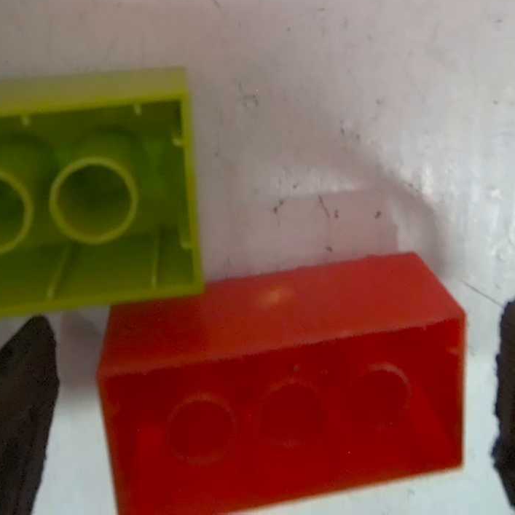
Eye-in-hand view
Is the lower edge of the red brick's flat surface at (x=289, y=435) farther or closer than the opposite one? farther
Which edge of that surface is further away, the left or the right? right
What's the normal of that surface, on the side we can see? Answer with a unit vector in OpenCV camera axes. [0.11, 0.41, -0.91]
